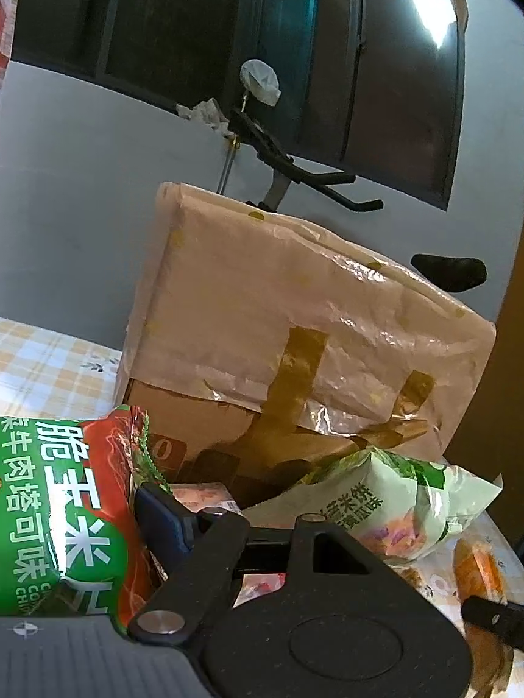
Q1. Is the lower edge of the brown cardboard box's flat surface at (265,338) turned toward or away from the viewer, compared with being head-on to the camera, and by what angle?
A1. away by 20 deg

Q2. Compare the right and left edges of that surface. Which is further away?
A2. right

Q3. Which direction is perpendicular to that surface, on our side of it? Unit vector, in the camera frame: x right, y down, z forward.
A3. x=0.21, y=0.35, z=-0.91

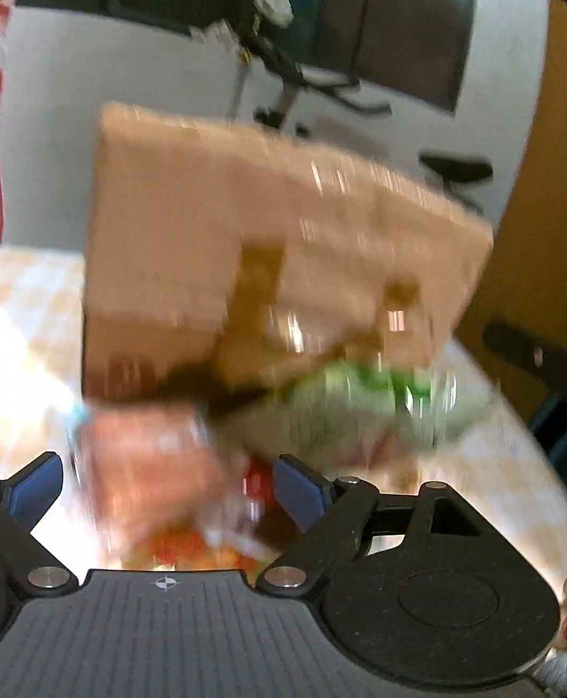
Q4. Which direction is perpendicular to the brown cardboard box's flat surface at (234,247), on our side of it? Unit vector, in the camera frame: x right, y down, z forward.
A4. x=0.20, y=0.59, z=-0.78

